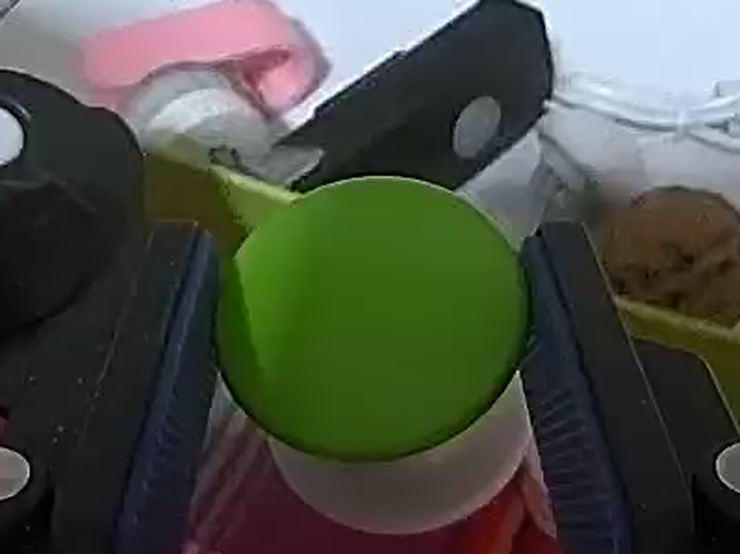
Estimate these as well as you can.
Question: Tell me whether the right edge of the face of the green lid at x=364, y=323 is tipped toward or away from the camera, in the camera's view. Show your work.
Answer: Normal (right, down, forward): (-0.14, -0.40, -0.91)
Result: Toward the camera

